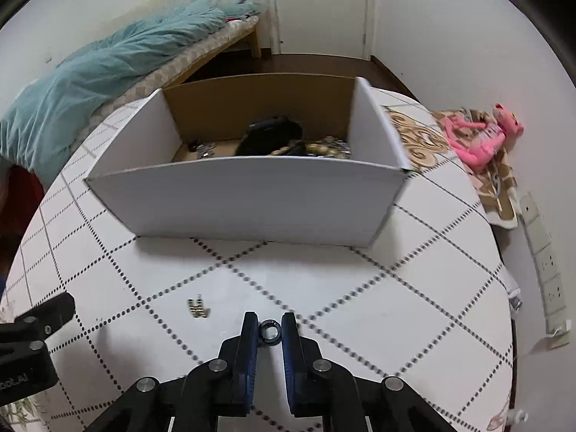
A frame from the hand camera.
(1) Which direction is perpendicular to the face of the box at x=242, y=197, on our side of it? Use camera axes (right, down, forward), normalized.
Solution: (-0.06, 0.81, -0.58)
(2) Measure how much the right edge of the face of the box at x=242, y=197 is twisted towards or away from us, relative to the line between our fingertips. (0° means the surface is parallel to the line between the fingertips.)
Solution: towards us by 6 deg
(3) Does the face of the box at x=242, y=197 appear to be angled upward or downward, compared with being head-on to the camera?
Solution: downward
